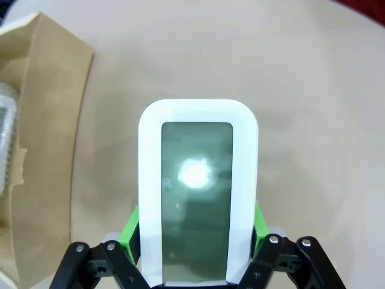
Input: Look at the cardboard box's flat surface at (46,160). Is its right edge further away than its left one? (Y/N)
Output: Y
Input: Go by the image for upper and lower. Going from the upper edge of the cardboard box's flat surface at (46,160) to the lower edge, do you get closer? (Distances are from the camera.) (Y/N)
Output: N
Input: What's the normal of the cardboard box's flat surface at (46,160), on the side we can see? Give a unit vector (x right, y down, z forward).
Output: (0.97, 0.19, -0.13)
